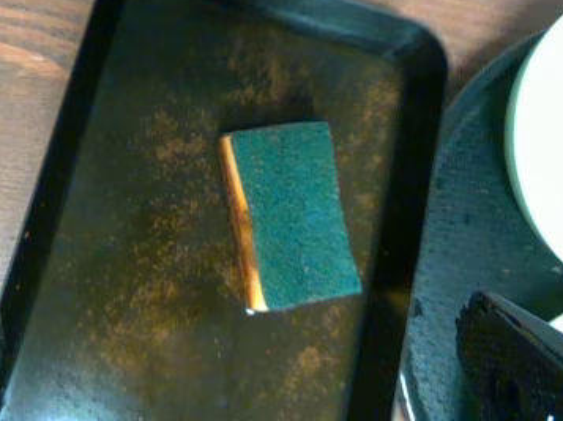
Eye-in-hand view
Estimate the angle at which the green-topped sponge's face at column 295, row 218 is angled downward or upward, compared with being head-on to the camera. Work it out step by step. Normal (right, down, forward): x=0.24, y=-0.05, z=-0.97
Result: Up by 2°
